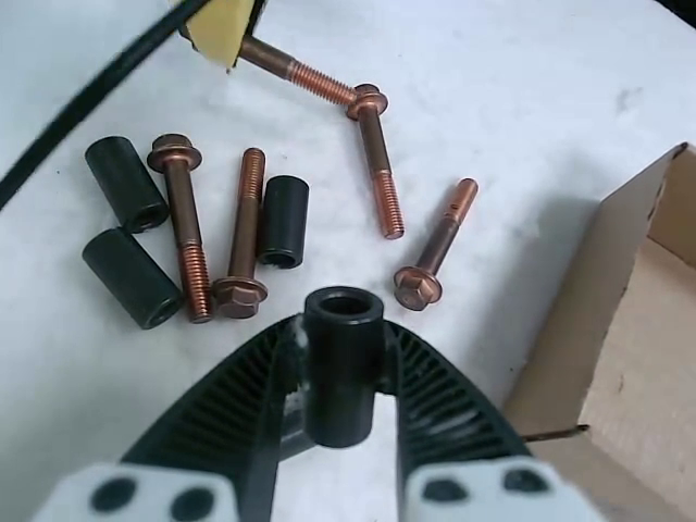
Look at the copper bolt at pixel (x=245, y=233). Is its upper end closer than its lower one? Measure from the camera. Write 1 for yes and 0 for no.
0
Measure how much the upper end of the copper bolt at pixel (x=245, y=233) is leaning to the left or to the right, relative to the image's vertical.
Right by 7 degrees.
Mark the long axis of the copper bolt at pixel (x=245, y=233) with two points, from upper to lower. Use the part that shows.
(x=255, y=148) and (x=235, y=318)
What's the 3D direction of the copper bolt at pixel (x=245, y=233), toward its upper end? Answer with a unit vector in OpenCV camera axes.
[-0.01, -0.86, 0.51]
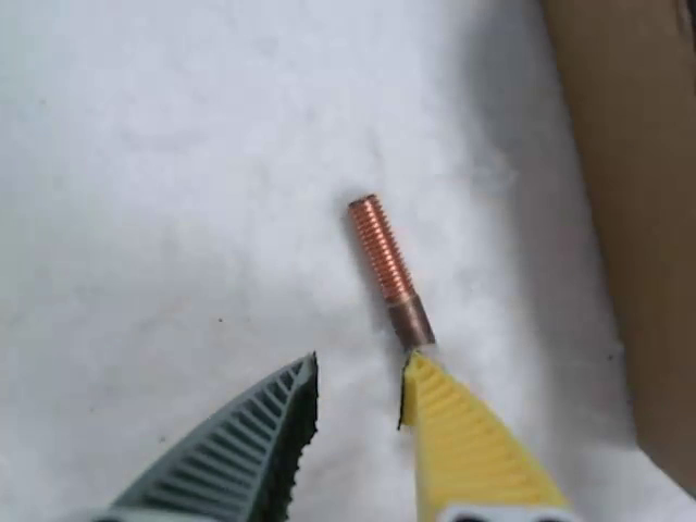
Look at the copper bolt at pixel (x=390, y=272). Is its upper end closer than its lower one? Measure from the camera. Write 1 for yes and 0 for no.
1
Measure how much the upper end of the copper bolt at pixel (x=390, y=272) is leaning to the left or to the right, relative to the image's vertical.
Left by 21 degrees.
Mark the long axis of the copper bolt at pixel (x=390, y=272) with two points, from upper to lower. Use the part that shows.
(x=362, y=198) and (x=420, y=347)
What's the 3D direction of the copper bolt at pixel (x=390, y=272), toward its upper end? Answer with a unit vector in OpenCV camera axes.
[-0.37, -0.92, -0.11]
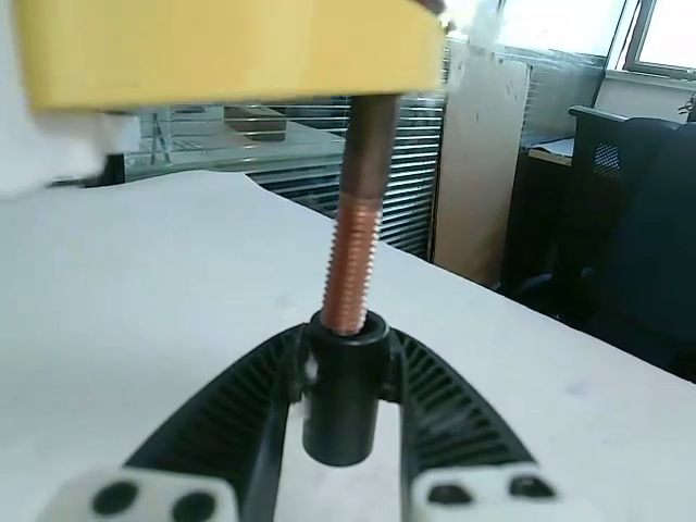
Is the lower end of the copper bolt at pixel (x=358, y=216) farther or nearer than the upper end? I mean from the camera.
Farther.
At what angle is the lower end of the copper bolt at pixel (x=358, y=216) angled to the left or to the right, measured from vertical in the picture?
Left by 9 degrees.
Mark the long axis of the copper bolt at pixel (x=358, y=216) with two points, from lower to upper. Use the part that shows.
(x=339, y=334) and (x=378, y=93)
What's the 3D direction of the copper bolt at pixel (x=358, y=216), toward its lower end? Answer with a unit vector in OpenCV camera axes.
[-0.15, 0.96, 0.24]
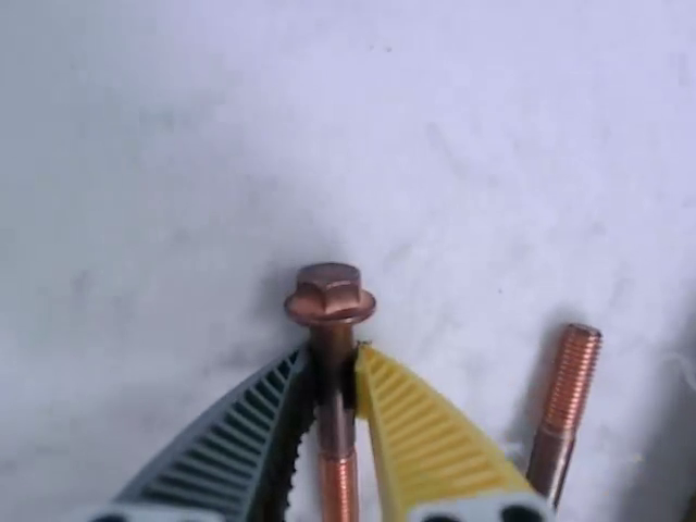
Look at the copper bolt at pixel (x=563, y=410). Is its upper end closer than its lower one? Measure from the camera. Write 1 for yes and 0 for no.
1
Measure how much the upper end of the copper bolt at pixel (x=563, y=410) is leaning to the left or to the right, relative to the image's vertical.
Right by 16 degrees.
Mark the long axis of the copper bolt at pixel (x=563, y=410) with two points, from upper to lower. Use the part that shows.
(x=587, y=326) and (x=537, y=499)
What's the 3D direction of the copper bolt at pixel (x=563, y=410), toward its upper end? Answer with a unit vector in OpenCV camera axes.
[0.23, -0.97, -0.10]
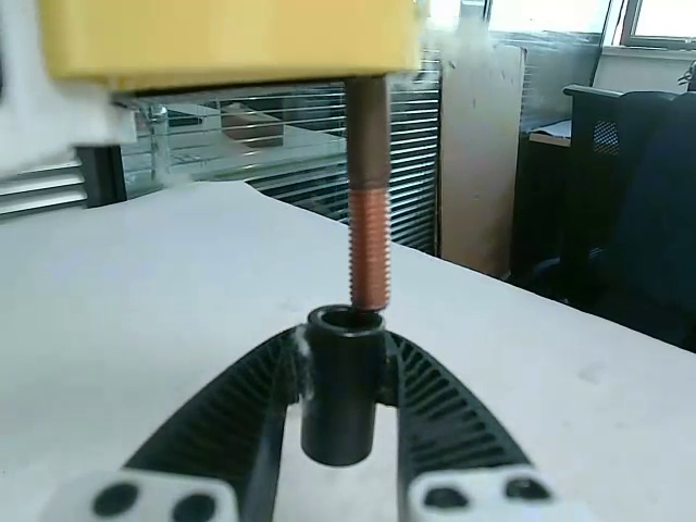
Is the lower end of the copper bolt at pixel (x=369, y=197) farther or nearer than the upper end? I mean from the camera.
Farther.
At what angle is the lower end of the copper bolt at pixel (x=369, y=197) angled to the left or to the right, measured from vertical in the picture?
0 degrees.
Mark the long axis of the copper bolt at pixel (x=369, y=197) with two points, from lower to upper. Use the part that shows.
(x=370, y=310) and (x=368, y=77)
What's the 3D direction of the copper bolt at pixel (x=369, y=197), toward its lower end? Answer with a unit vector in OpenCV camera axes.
[0.02, 0.97, 0.26]
